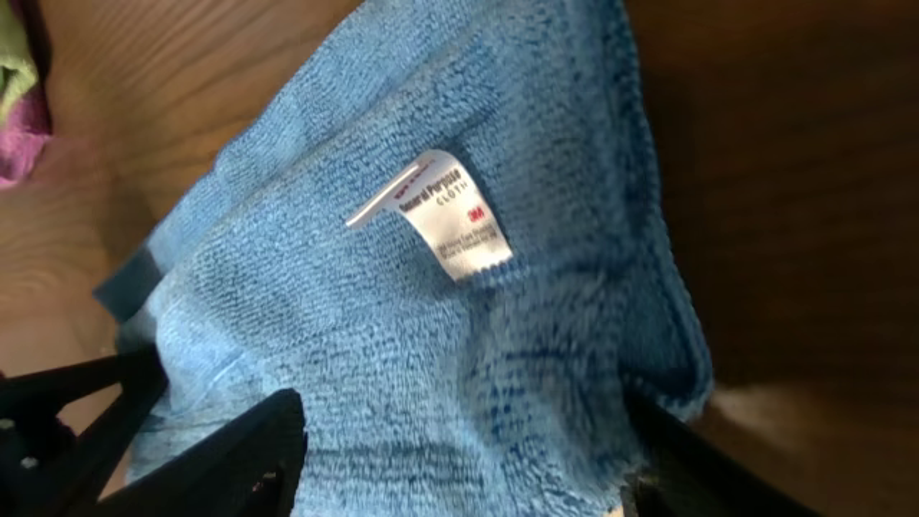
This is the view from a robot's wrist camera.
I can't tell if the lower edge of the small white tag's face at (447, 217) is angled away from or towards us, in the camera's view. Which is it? away
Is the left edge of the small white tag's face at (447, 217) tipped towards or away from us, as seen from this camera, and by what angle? away by 35 degrees
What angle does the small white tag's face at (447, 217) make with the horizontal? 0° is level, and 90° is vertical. 9 degrees
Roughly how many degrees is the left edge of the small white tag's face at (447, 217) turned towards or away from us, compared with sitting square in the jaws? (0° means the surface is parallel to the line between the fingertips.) away by 32 degrees
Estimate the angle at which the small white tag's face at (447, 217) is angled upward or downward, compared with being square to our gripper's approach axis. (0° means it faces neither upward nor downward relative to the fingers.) up by 3 degrees
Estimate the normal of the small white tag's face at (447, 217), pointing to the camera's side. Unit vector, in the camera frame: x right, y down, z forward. [-0.54, 0.31, -0.78]
